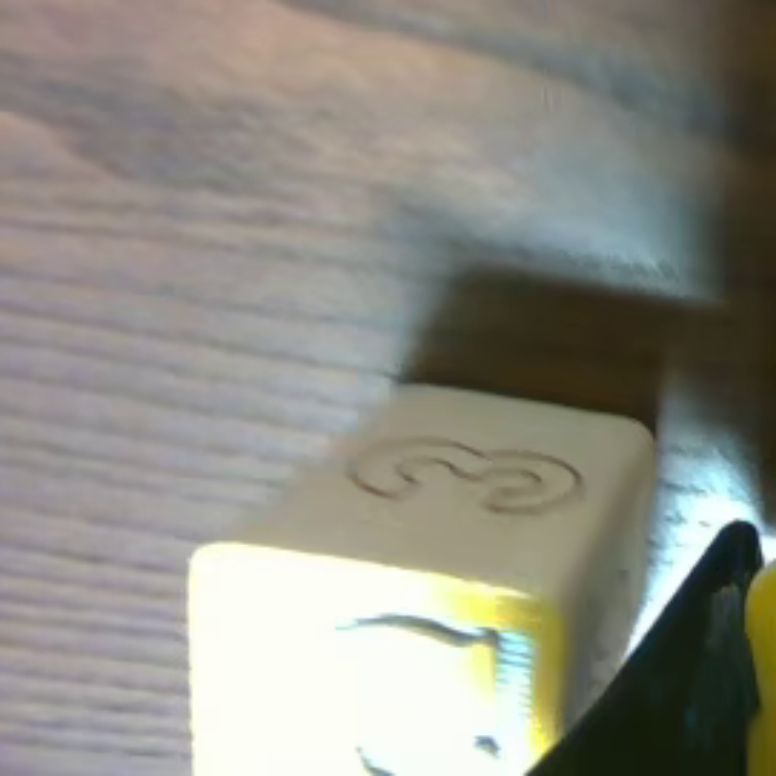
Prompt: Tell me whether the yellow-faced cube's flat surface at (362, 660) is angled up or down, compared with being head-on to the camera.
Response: Down.

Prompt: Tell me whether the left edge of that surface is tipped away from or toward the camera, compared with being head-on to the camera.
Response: Away from the camera.

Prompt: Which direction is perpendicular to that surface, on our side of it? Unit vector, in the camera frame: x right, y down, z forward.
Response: x=-0.44, y=0.37, z=-0.82

